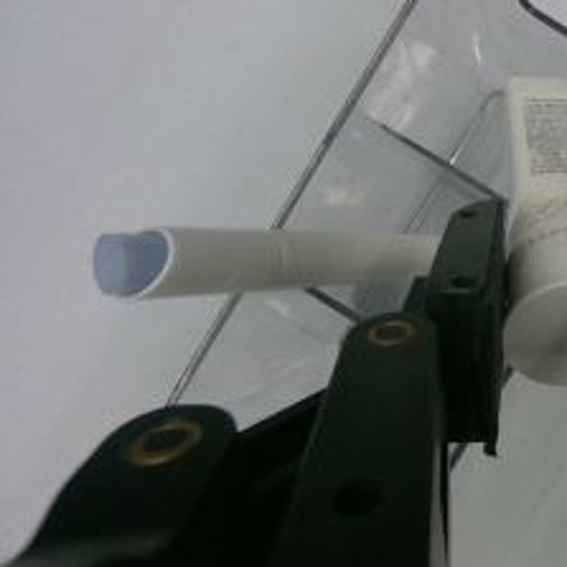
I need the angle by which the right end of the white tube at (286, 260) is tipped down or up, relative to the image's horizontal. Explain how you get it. Ends: right (439, 256); left (94, 263)
Result: up by 1°
